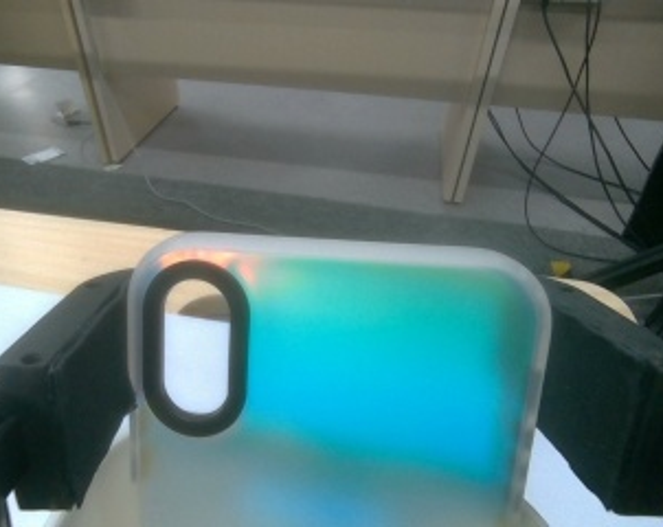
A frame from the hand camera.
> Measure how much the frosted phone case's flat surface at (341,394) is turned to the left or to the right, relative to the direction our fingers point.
3 degrees left
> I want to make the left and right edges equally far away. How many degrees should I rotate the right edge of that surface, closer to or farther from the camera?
turn it 5 degrees closer to the camera
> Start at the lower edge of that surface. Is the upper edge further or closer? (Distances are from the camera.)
closer
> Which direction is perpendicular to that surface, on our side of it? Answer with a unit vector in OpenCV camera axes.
(0.06, 0.29, -0.96)
